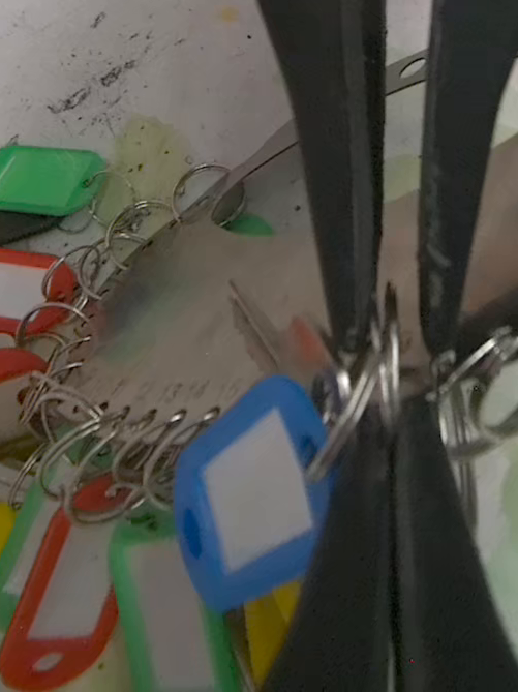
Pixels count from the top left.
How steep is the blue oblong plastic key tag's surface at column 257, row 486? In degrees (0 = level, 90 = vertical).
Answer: 33°
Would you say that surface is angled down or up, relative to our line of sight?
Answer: down
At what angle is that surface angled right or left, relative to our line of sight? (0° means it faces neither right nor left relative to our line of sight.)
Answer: left by 39°
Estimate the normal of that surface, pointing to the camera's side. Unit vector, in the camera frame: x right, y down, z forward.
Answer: (-0.61, 0.15, -0.78)
